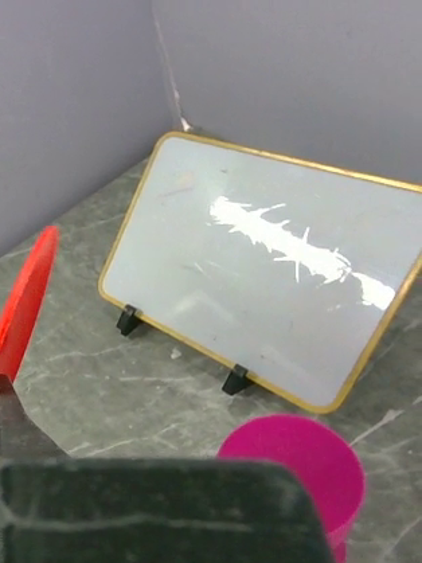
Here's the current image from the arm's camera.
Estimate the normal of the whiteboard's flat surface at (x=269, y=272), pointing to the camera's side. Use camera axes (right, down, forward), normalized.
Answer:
[-0.43, -0.14, -0.89]
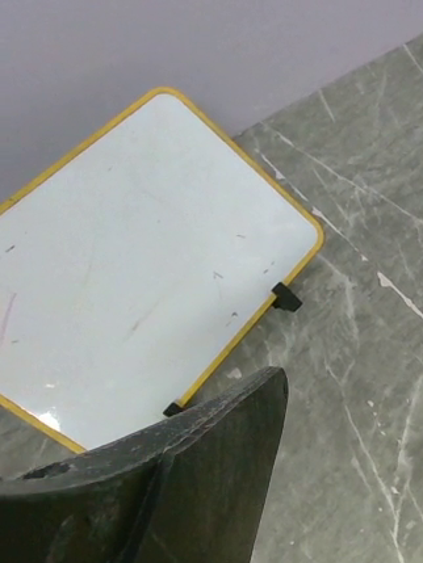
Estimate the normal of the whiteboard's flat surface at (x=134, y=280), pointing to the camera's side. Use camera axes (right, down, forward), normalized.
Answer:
[0.14, -0.19, -0.97]
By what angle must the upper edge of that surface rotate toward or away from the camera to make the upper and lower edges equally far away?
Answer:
turn it toward the camera by 11°
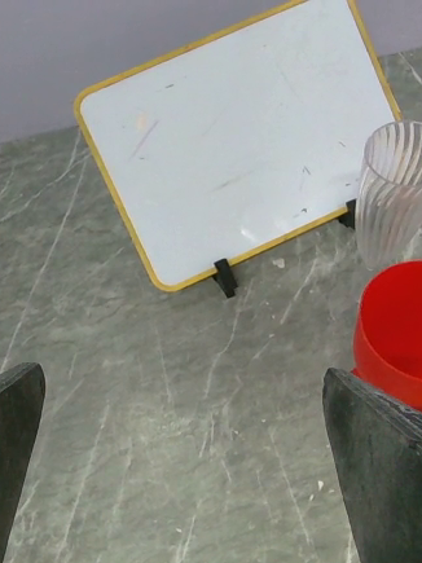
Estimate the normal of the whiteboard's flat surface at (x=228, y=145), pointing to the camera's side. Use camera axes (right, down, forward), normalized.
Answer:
[0.14, 0.00, -0.99]
